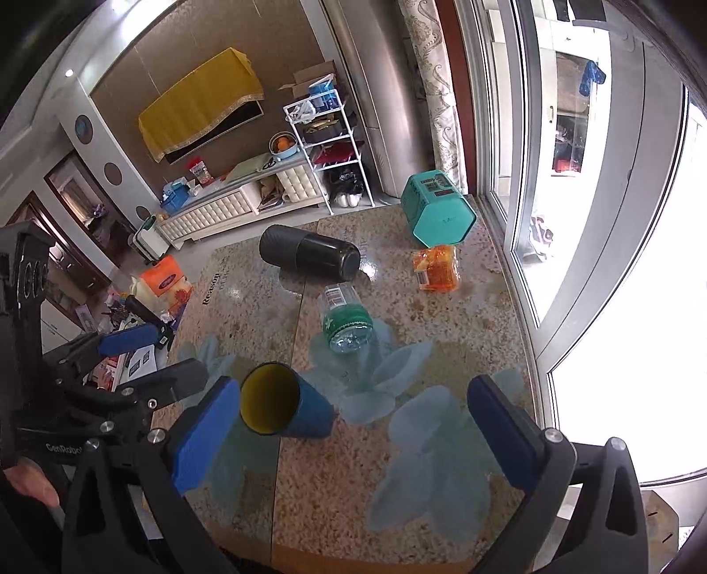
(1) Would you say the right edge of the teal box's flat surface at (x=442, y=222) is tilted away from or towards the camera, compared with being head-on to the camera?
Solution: away from the camera
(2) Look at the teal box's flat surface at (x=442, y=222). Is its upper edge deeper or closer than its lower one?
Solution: closer
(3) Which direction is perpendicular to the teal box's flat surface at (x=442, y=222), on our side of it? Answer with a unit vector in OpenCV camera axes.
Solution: x=0.14, y=0.76, z=-0.63
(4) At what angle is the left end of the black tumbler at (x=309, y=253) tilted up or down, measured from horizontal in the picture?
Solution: up by 15°
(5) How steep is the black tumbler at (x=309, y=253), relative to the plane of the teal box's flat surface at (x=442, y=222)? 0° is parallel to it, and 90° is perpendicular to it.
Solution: 36°
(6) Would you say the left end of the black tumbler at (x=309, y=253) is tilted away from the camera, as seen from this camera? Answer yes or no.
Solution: yes
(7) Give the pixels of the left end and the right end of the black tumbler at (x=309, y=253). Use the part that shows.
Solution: (x=260, y=240) and (x=358, y=267)
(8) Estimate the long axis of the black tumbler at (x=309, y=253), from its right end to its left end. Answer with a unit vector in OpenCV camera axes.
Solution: x=-0.88, y=-0.29, z=0.39
